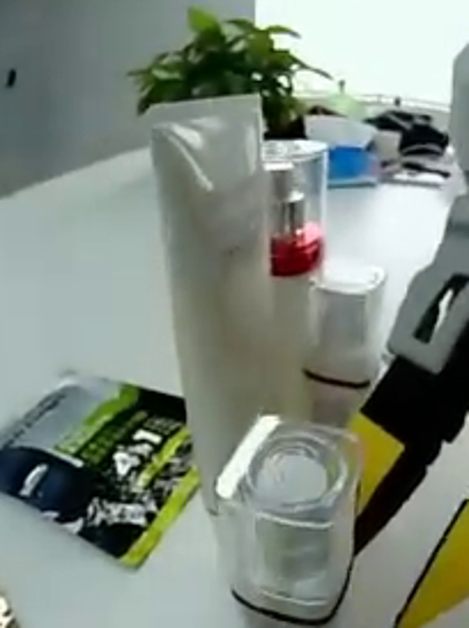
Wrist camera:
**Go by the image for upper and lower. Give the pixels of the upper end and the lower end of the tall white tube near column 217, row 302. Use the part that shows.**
column 213, row 98 and column 232, row 509

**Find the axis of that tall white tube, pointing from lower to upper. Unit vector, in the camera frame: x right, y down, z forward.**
(-0.04, -0.91, -0.41)

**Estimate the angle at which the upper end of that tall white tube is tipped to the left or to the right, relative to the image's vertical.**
left by 3 deg

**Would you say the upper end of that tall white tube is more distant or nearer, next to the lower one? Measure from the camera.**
nearer

